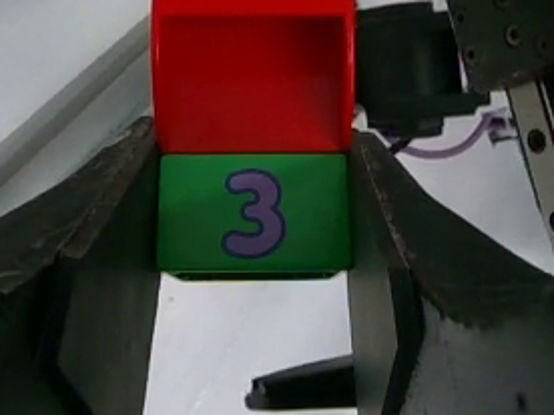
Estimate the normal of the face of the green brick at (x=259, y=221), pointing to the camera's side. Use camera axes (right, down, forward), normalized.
(0.02, -0.03, -1.00)
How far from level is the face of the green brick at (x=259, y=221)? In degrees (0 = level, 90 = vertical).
51°
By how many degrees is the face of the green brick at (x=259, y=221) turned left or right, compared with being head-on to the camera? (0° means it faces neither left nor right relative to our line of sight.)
0°
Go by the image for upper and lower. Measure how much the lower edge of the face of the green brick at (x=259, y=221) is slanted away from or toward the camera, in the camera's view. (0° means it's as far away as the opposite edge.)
Toward the camera by 1°
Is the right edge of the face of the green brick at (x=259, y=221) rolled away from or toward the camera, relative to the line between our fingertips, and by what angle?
Away from the camera by 2°
